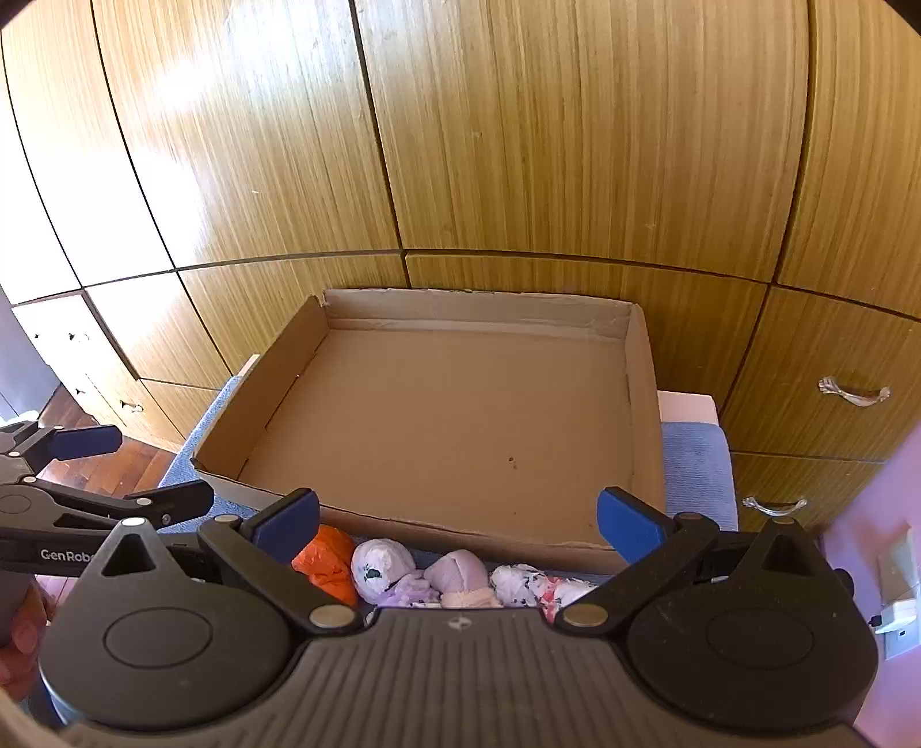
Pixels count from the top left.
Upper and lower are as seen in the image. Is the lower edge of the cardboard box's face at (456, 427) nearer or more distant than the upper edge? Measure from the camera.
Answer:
Nearer
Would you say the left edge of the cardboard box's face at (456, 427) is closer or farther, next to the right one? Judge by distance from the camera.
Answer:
Farther
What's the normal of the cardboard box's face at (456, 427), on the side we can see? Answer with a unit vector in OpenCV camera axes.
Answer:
[-0.12, -0.74, -0.66]
